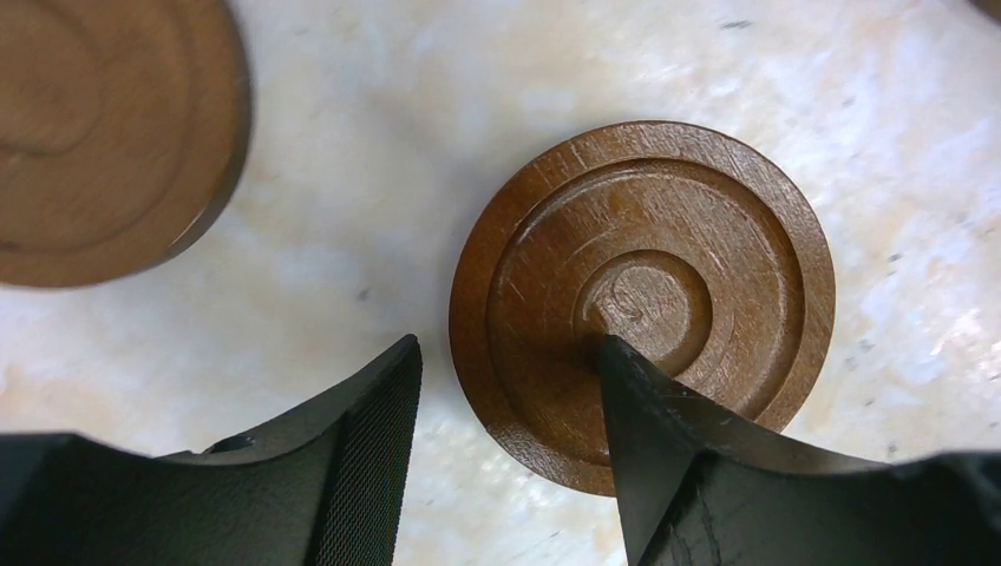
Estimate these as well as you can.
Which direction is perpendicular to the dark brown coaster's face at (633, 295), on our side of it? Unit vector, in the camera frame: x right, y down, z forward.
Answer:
[-0.01, 0.18, -0.98]
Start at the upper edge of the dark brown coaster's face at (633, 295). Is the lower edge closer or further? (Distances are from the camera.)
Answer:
Further.
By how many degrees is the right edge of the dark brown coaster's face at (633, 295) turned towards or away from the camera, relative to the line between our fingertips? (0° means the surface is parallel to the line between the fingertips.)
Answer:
0°.
